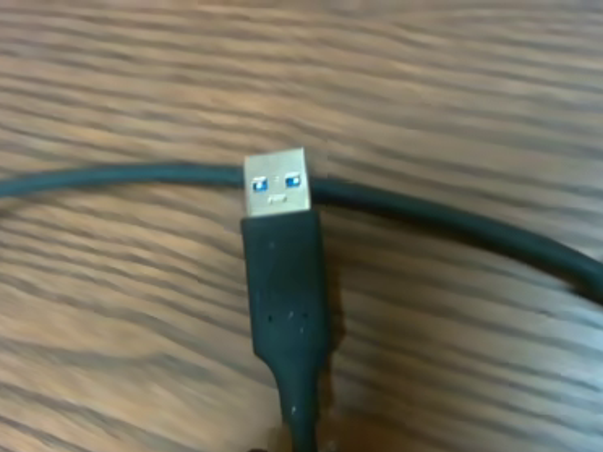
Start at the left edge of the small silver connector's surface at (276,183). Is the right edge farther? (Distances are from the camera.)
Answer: no
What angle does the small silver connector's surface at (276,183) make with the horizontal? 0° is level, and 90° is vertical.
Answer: 15 degrees
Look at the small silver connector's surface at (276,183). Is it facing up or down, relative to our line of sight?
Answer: up
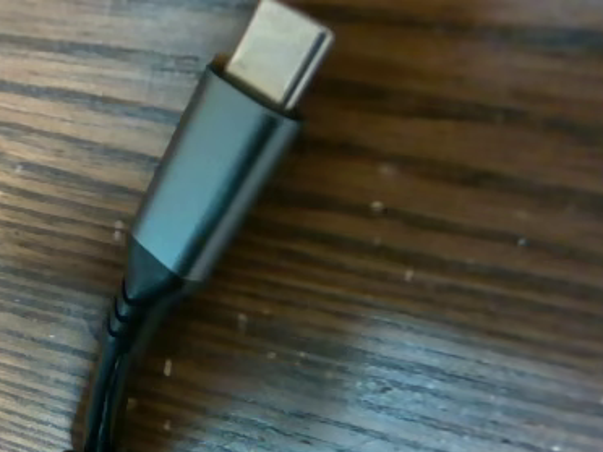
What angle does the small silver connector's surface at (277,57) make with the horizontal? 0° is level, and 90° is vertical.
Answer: 9 degrees
